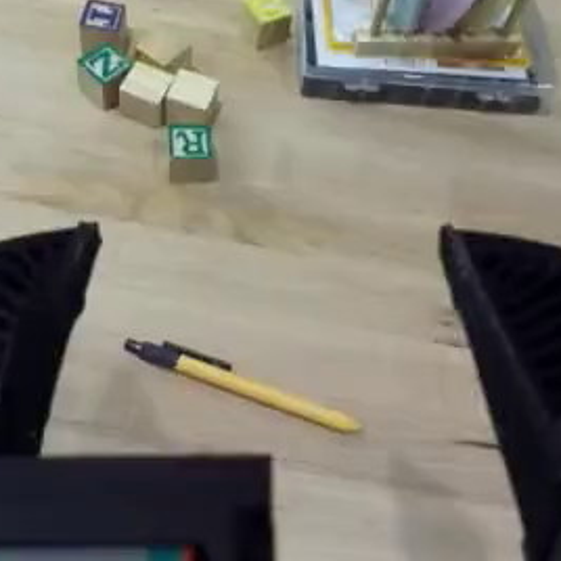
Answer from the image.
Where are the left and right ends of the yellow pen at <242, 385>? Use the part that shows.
<127, 339> and <359, 431>
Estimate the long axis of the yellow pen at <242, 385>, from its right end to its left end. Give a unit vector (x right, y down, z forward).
[-0.93, -0.36, 0.02]
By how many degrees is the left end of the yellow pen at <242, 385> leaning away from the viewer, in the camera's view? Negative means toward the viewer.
1
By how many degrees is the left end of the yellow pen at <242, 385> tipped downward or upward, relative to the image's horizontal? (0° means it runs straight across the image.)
upward by 22 degrees
